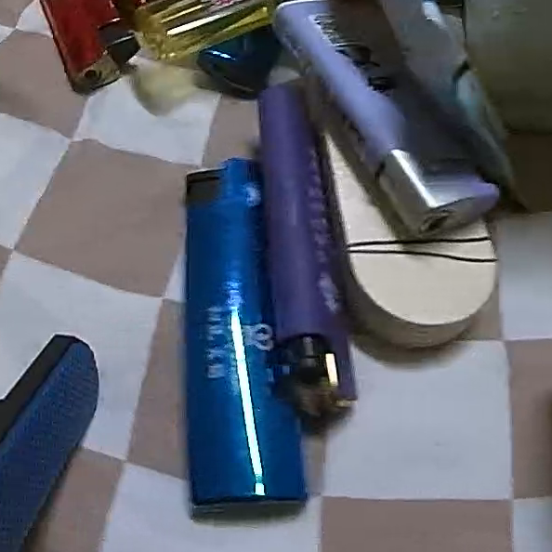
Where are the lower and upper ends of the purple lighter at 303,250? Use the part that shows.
323,416 and 284,83

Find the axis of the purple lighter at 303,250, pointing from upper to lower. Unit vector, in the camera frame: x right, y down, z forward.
(0.08, 0.89, -0.44)

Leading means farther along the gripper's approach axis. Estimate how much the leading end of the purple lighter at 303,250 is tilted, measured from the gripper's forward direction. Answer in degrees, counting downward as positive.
-39

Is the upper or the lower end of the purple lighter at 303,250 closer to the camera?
Lower

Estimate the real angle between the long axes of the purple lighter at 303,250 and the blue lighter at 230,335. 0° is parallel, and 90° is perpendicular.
2 deg

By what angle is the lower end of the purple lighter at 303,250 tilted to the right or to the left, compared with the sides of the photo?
Right by 7 deg

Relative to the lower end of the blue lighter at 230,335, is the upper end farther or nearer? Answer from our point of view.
Farther

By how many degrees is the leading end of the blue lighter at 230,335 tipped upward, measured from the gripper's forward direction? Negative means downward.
38

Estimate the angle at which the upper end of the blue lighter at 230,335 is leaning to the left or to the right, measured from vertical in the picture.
Left by 4 deg

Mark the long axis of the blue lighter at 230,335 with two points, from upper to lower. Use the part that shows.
220,159 and 247,509

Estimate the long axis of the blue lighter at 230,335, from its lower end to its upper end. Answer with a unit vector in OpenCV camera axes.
(-0.09, -0.88, 0.46)

